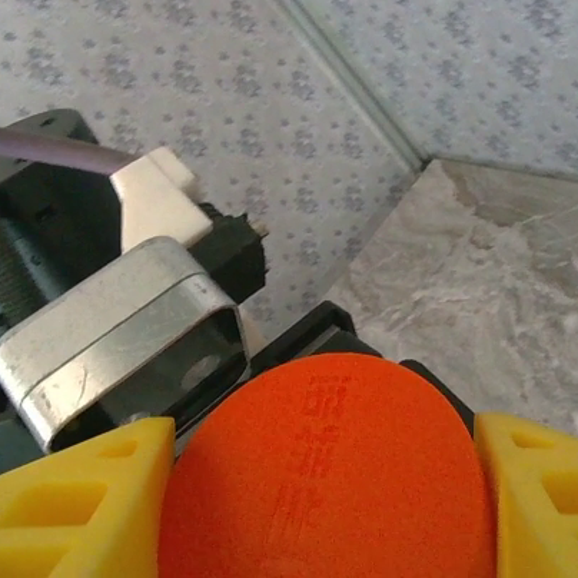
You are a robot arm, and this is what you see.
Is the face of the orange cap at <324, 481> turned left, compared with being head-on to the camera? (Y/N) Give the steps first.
Normal (right, down, forward): [-0.22, -0.69, -0.69]
Result: Y
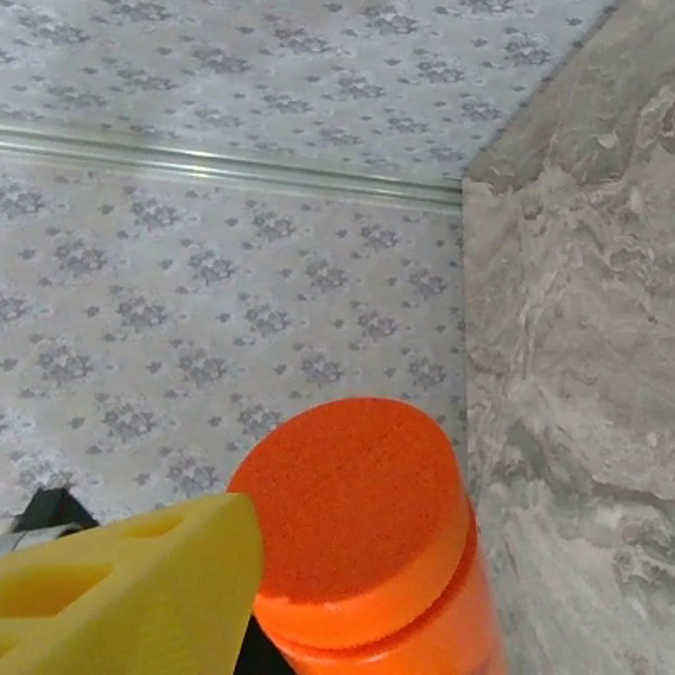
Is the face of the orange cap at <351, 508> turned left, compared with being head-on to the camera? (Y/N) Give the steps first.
Normal (right, down, forward): [-0.26, -0.64, -0.72]
Result: Y
